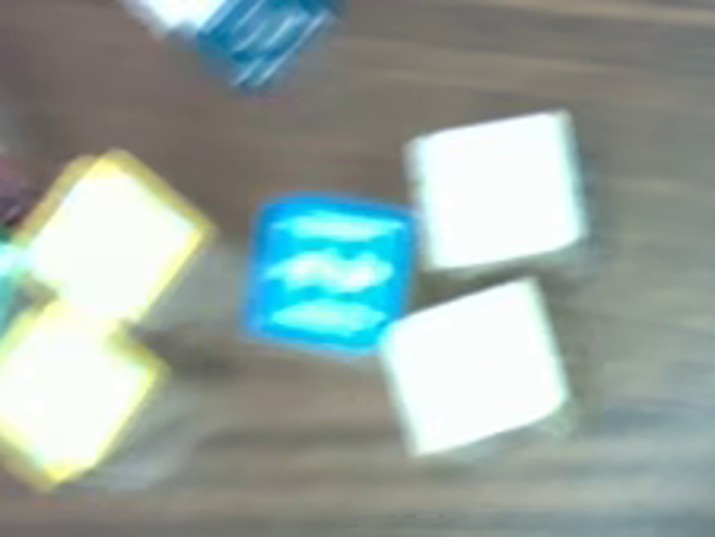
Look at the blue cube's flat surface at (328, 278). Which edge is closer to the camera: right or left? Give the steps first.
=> Normal (right, down, forward): [-0.40, -0.16, -0.90]
Result: Right
